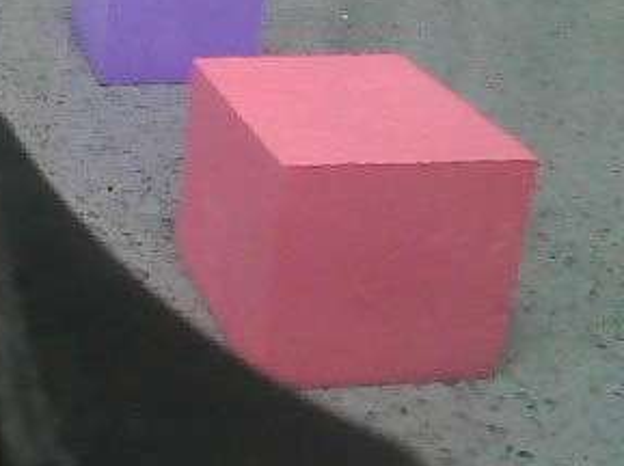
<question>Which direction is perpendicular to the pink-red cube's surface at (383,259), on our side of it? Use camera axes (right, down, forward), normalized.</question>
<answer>[0.36, 0.52, -0.77]</answer>
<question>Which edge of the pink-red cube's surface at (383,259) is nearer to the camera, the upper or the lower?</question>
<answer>upper</answer>
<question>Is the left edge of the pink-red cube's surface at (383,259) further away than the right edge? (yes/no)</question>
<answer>no</answer>
